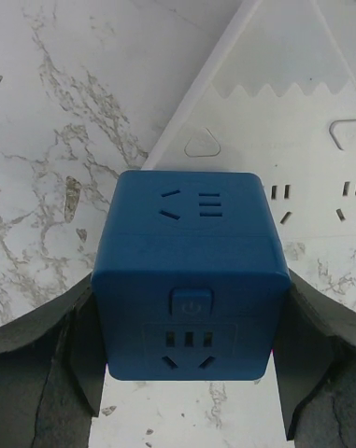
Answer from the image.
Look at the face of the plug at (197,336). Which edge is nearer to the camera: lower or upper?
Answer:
upper
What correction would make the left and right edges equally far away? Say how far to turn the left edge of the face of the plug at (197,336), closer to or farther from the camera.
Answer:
turn it 4° farther from the camera
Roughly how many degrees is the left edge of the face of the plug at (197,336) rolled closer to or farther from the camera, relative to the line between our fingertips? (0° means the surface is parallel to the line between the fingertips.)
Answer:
2° closer
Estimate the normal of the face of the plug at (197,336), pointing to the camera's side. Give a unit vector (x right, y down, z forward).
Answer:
x=-0.01, y=0.58, z=-0.81
